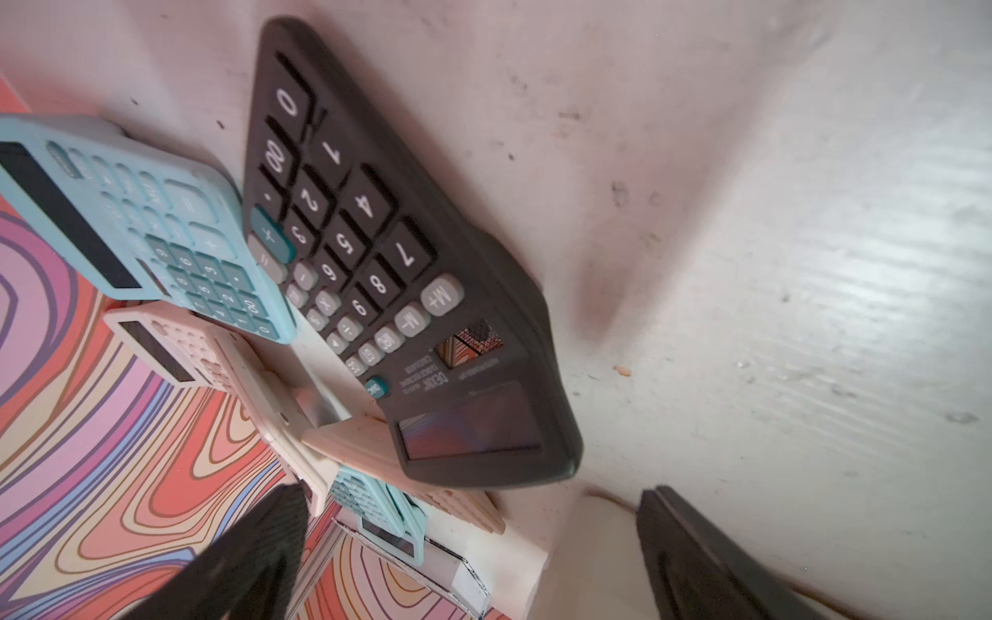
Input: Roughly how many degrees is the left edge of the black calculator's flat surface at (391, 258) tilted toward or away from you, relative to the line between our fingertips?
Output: 30° away.
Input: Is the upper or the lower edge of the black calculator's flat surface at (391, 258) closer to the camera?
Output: Upper.
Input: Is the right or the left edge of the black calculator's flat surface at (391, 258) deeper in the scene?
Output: Left.
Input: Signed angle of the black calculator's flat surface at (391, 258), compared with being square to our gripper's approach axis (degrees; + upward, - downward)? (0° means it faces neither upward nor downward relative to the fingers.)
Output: -12
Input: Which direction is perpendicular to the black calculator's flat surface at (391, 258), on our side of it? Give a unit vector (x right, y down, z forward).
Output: [-0.47, 0.53, -0.70]
